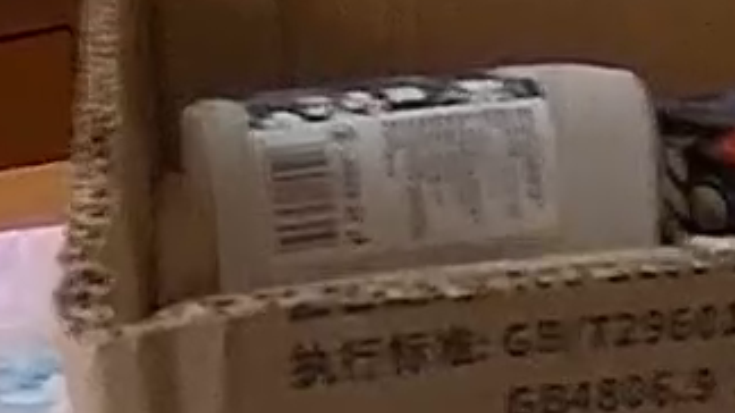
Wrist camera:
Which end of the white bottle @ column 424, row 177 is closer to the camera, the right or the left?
The left end
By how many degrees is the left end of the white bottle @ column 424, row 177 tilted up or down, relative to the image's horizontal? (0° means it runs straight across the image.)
Down by 6 degrees
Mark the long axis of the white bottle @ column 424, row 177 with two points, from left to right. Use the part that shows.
column 186, row 206 and column 663, row 158
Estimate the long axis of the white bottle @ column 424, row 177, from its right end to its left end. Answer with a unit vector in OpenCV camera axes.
[-0.96, 0.11, -0.27]
